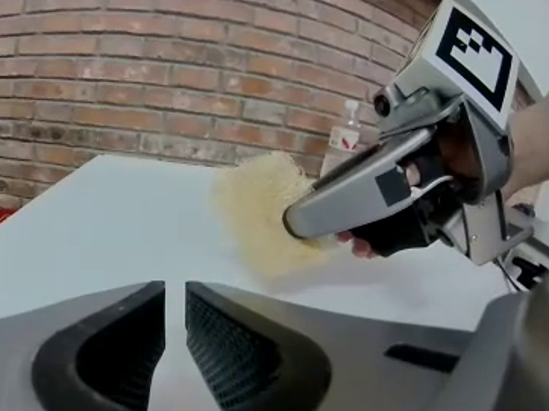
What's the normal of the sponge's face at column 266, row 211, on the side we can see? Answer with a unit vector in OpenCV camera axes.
x=0.27, y=-0.13, z=-0.95
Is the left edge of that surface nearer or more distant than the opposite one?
Nearer.
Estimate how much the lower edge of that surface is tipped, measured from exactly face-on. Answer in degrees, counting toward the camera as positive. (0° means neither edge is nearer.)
6
